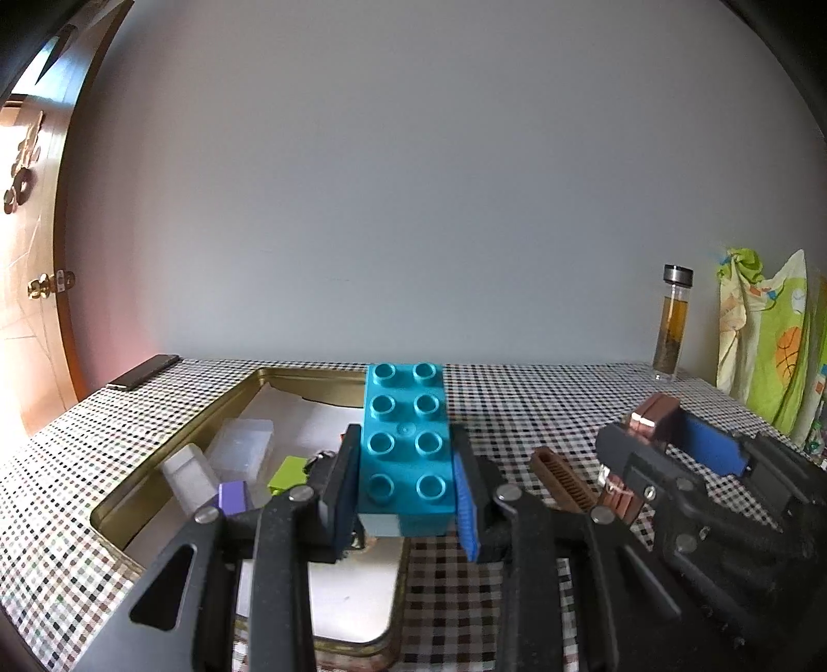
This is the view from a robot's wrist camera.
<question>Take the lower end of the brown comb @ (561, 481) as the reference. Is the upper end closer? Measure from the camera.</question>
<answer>No</answer>
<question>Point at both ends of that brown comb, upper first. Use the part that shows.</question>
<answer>(535, 450) and (587, 511)</answer>
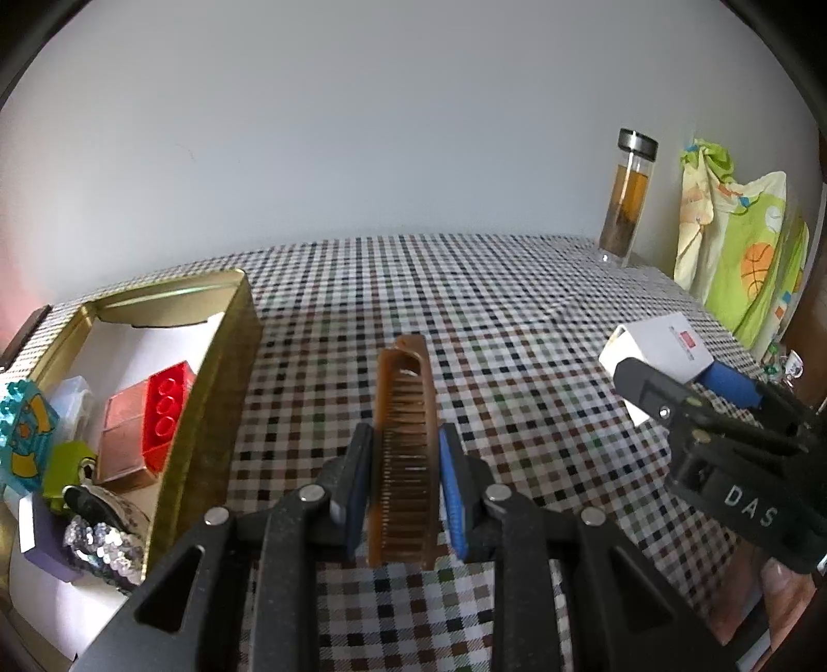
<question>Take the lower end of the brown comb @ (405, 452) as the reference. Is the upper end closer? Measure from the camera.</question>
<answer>No</answer>
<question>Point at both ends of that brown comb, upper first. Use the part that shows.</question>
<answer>(403, 334) and (406, 569)</answer>
